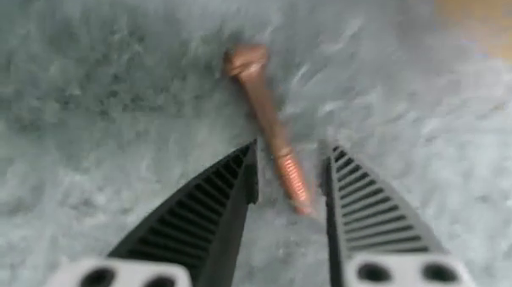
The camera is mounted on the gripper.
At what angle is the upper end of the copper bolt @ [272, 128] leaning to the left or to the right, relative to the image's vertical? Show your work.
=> Ends: upper [238, 45]; lower [308, 216]
Result: 22 degrees left
